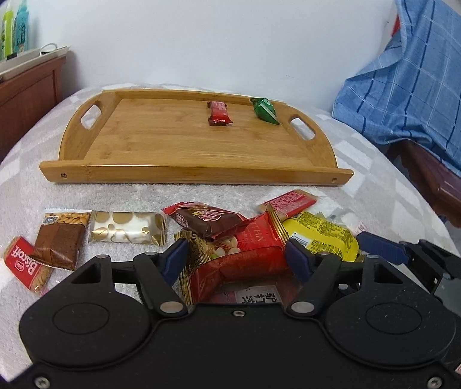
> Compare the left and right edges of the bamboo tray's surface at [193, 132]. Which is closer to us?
the left edge
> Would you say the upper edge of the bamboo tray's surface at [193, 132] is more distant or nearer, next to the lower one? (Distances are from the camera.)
more distant
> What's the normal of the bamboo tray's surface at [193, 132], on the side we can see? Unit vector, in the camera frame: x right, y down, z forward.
x=0.18, y=-0.74, z=-0.65
